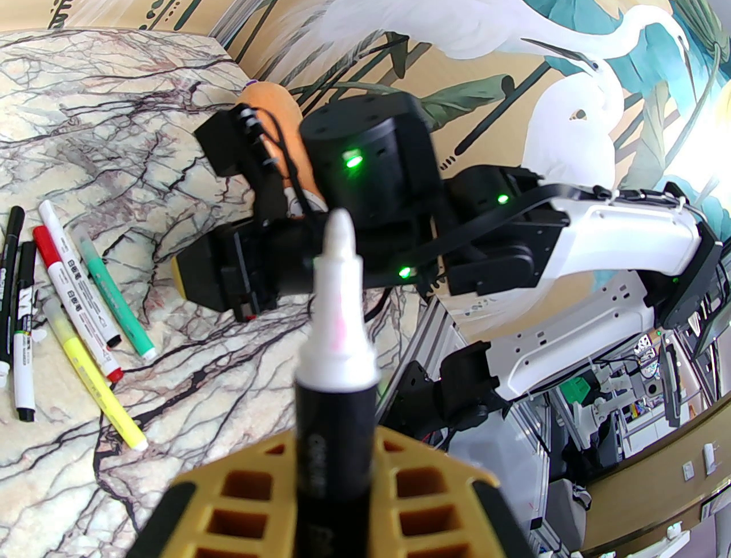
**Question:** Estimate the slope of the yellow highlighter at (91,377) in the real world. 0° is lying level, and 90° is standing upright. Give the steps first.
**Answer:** Ends: lower (144,449); upper (46,300)
Axis, upper to lower (right, down, forward): [0.61, 0.79, 0.08]
Up: [0.71, -0.48, -0.51]
Result: 1°

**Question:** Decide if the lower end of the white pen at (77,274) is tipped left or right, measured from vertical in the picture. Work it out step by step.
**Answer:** Ends: lower (117,344); upper (43,201)
Result: Right

